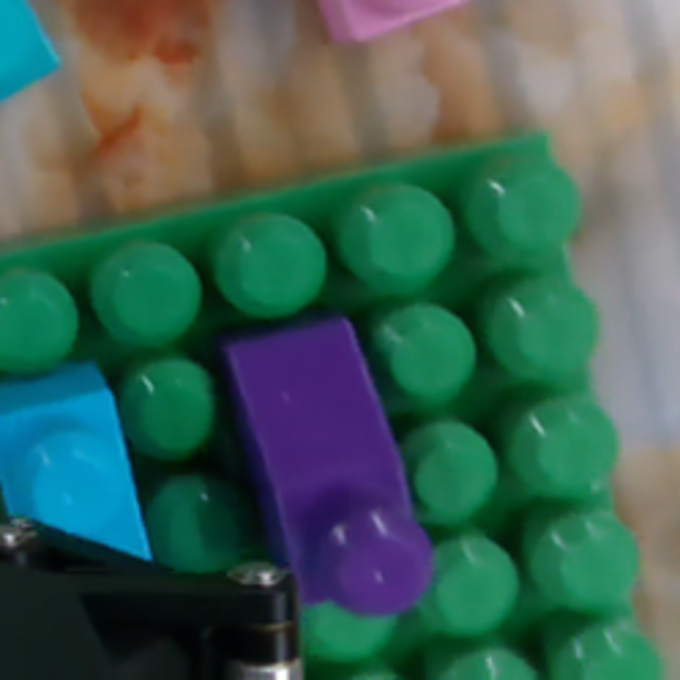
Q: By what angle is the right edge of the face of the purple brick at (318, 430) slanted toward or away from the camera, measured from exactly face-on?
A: Away by 7°
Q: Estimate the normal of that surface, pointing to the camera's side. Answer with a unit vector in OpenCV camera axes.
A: x=0.14, y=-0.18, z=-0.97
